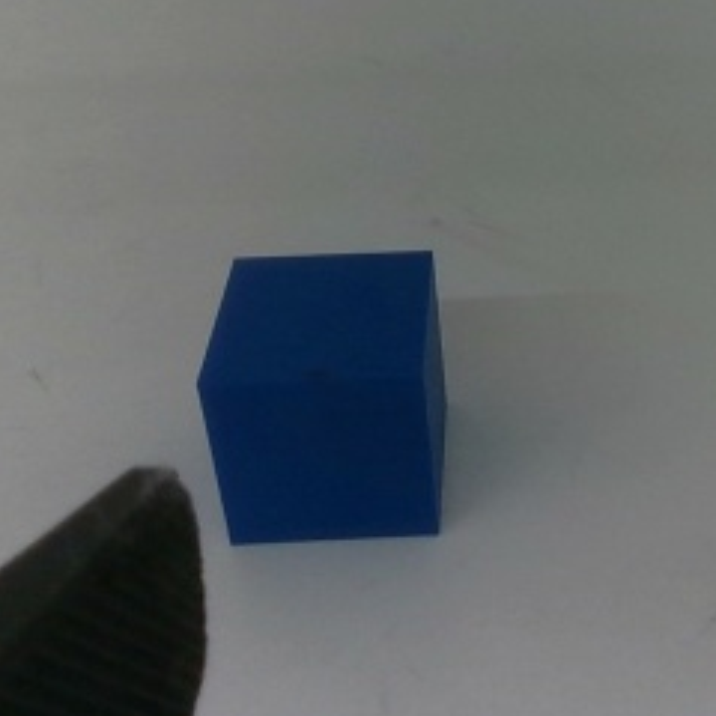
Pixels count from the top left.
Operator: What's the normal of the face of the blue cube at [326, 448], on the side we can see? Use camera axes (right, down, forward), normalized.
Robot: x=-0.06, y=0.65, z=-0.76
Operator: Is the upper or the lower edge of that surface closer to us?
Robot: The upper edge
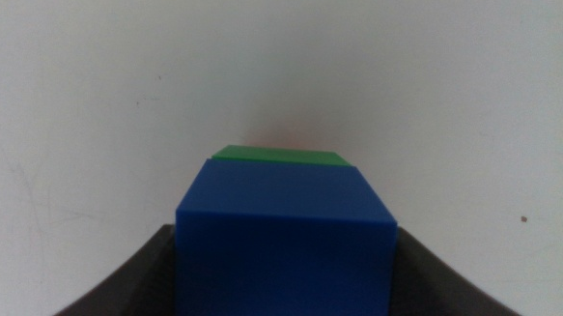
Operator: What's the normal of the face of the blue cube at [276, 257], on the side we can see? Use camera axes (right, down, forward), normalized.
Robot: x=0.10, y=0.11, z=-0.99
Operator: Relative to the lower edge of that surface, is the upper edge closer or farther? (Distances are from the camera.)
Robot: Closer
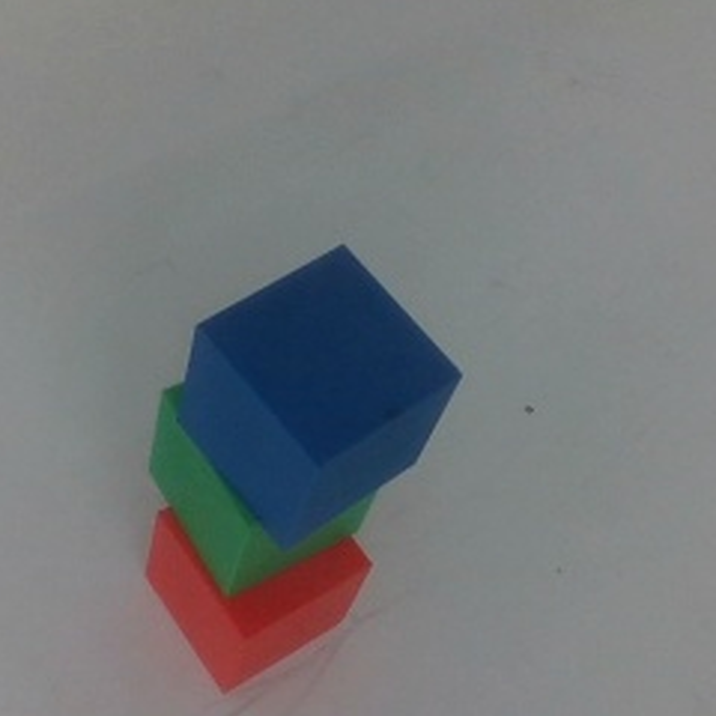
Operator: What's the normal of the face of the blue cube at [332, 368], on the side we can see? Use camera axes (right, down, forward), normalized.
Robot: x=0.18, y=-0.52, z=-0.84
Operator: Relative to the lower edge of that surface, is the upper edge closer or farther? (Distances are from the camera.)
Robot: Farther
